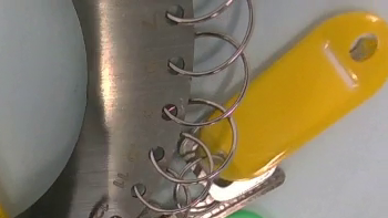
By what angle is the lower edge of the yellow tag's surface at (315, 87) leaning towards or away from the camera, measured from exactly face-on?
Away by 6 degrees.
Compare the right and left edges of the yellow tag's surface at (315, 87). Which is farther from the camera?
Right.
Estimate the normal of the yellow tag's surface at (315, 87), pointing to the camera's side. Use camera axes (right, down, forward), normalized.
[0.10, 0.12, -0.99]
